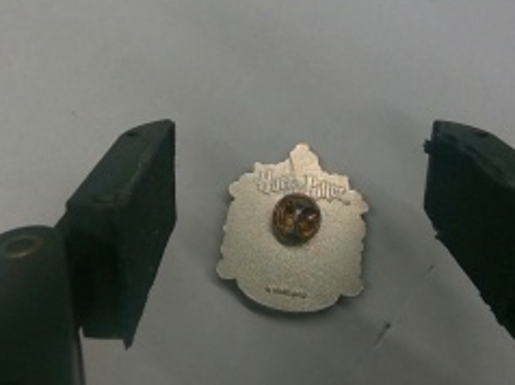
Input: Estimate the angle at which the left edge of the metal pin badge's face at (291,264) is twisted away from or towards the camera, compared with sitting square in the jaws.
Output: 0°.
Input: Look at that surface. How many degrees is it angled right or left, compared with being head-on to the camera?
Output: 4° right.
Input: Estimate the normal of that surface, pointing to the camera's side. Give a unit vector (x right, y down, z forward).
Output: (0.00, -0.25, -0.97)
